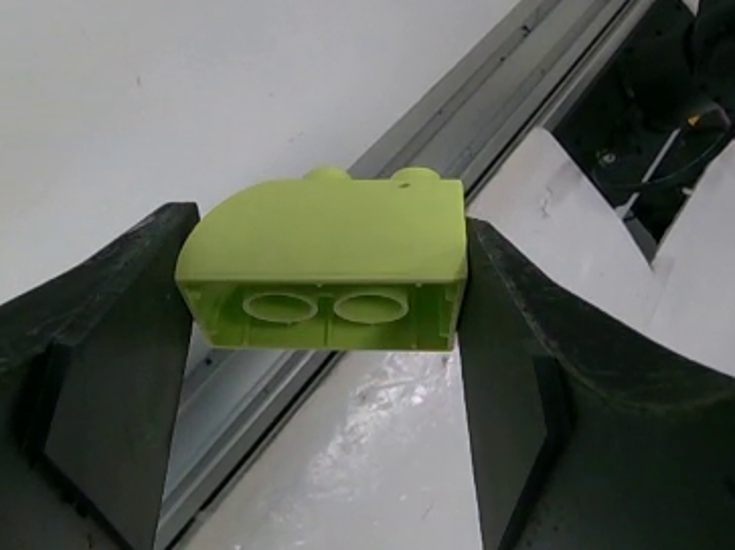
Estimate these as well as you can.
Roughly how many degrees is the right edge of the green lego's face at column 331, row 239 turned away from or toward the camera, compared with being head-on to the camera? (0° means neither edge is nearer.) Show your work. Normal (right, down, forward): (-0.04, -0.39, -0.92)
Result: 5° toward
